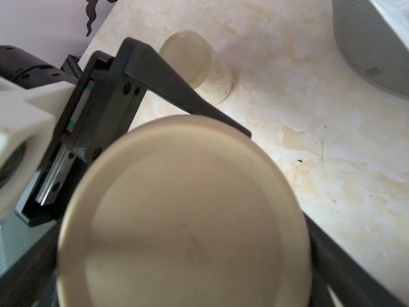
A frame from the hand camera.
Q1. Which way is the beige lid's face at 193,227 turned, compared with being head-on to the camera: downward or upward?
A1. Down.

